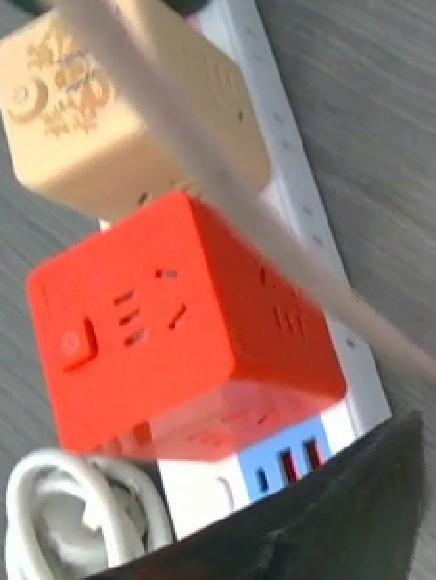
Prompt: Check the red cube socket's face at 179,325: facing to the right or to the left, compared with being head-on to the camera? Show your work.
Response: Normal (right, down, forward): [-0.61, -0.22, -0.76]
Result: To the left

